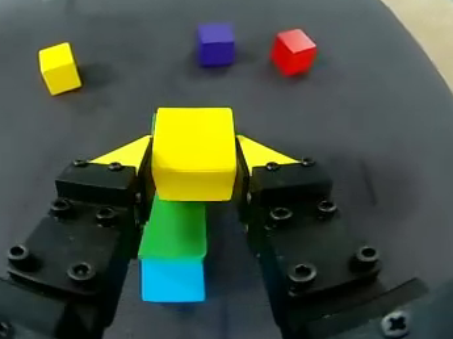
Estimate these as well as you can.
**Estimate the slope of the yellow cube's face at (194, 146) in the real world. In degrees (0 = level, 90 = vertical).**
3 degrees

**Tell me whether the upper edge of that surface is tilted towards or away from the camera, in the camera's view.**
away from the camera

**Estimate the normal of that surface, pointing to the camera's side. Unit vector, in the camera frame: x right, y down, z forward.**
(0.07, -0.42, -0.90)

